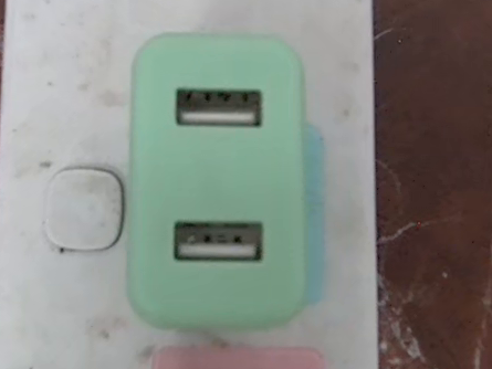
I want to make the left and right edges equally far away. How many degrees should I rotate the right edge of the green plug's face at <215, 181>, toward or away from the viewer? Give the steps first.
Normal (right, down, forward): x=0.13, y=-0.09, z=-0.99
Result: turn it 5 degrees toward the viewer
